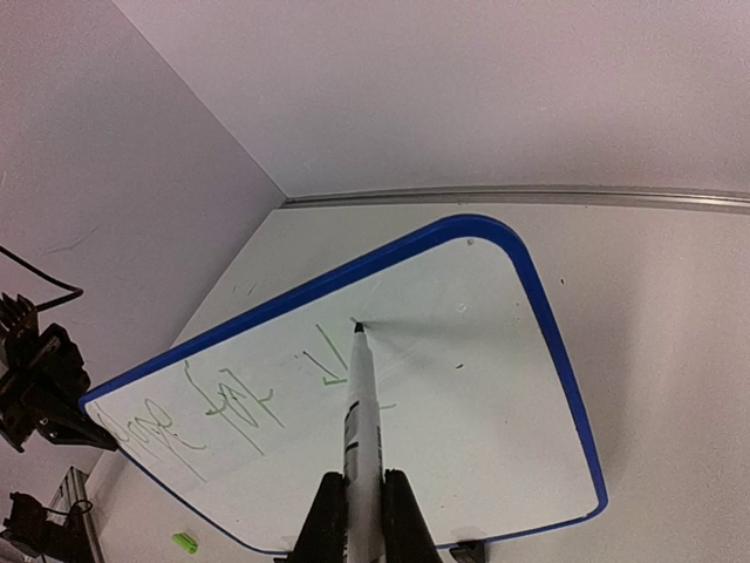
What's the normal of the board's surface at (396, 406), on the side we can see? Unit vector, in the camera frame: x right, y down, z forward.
x=-0.17, y=0.51, z=-0.84
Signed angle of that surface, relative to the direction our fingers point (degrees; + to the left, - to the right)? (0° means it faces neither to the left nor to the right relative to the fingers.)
11
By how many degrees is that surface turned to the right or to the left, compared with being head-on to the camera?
11° left.
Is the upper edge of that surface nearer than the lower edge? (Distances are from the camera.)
Yep.
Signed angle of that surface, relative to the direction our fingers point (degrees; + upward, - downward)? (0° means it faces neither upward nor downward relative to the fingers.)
-5
